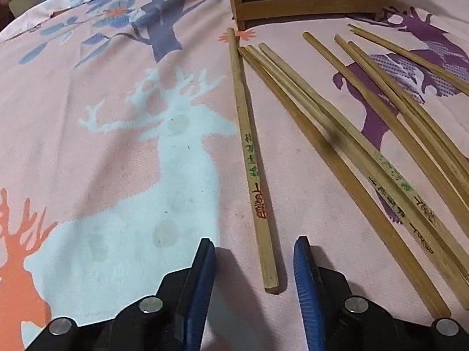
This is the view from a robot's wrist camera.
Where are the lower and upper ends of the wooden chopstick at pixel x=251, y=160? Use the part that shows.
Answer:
x=272, y=293 and x=231, y=28
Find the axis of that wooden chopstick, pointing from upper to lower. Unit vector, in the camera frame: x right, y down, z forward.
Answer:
x=0.09, y=0.81, z=-0.58
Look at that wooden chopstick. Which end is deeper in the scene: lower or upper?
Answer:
the upper end
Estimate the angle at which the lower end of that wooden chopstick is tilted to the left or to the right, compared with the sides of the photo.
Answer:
to the right by 9°
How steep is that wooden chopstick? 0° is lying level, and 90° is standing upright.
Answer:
0°
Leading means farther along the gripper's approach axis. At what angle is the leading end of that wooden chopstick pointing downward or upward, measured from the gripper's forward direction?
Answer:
upward by 39°
